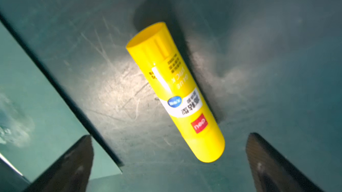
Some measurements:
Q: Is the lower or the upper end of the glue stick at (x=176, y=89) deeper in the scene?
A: the lower end
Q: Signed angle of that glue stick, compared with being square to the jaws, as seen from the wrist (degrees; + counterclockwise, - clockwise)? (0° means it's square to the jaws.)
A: 29
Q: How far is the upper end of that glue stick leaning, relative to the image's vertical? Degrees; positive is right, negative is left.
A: -29
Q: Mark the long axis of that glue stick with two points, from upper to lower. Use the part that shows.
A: (x=143, y=29) and (x=216, y=159)
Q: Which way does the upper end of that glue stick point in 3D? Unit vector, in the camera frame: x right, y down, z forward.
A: [-0.47, -0.73, -0.51]
